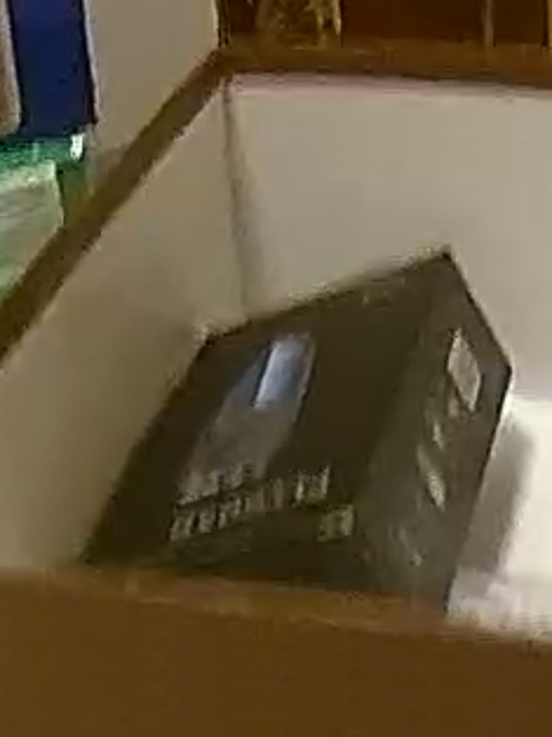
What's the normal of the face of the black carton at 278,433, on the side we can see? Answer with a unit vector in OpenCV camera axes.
(-0.46, -0.80, -0.38)

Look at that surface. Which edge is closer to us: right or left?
Right.

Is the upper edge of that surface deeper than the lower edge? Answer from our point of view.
Yes.

